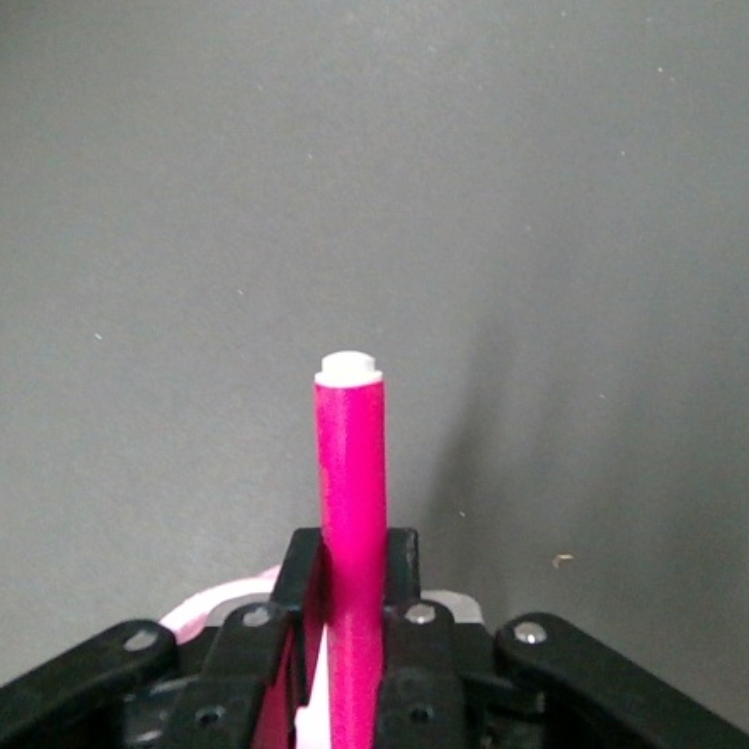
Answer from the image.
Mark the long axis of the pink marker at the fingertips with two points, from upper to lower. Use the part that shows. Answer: (349, 351) and (358, 748)
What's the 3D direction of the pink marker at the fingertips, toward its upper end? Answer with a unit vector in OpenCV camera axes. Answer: x=-0.02, y=-0.99, z=-0.13
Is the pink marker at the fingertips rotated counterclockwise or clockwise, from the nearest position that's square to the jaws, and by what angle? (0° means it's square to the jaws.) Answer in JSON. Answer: {"direction": "none", "degrees": 0}
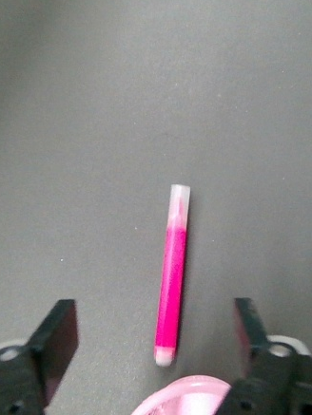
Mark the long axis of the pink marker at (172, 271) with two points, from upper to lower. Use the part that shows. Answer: (180, 184) and (164, 366)
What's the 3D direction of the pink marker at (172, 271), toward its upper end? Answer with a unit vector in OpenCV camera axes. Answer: x=0.10, y=-0.93, z=0.36
